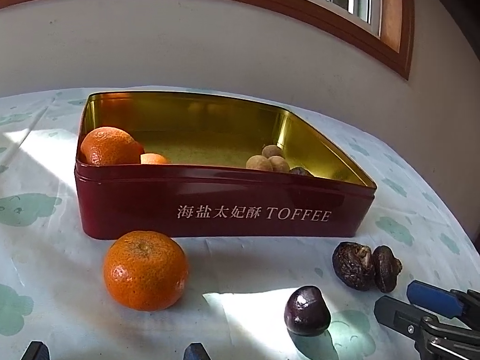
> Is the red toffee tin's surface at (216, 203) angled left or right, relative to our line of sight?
right
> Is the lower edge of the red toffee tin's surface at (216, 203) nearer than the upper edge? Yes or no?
no
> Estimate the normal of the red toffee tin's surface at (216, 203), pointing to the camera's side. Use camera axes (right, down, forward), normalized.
(0.35, 0.51, -0.79)
